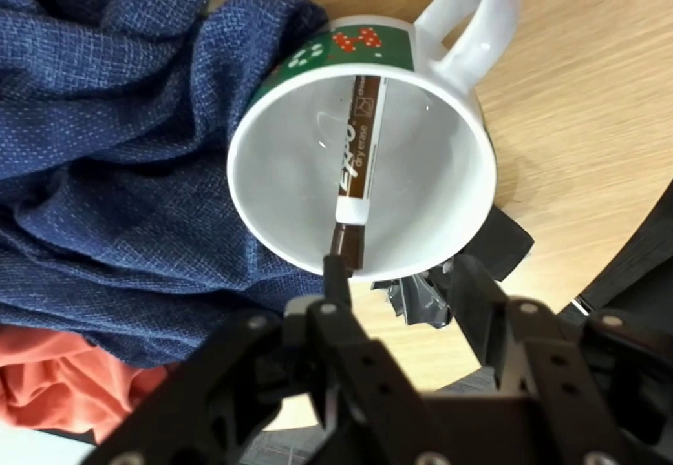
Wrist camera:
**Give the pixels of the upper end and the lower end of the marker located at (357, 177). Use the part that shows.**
(369, 75) and (344, 273)

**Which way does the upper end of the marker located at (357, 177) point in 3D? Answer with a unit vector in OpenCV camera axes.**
(0.12, -0.99, -0.07)

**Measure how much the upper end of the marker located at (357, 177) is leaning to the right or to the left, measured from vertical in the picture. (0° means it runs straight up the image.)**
Right by 7°.

